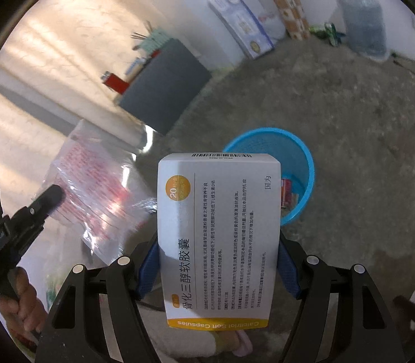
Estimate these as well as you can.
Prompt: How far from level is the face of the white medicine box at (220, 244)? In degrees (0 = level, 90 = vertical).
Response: 40 degrees.

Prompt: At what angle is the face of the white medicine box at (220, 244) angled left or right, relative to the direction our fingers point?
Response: Right by 2 degrees.

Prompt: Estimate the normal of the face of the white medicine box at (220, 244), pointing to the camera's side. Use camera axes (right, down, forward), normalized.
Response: (-0.03, -0.06, -1.00)

